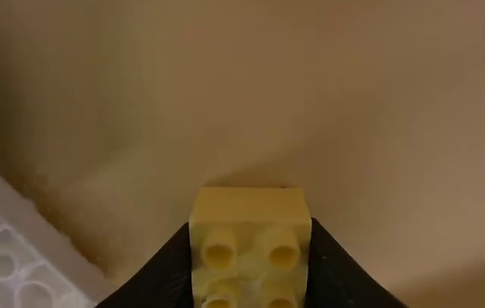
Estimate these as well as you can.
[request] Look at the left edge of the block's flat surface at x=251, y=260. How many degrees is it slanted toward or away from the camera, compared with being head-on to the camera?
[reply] 0°
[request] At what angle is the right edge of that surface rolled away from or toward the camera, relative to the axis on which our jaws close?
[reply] 0°
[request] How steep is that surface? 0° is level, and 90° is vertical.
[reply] 6°
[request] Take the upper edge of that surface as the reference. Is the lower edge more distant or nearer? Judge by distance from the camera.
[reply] More distant
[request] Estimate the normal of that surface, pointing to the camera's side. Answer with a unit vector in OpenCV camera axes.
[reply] (-0.02, 0.25, -0.97)
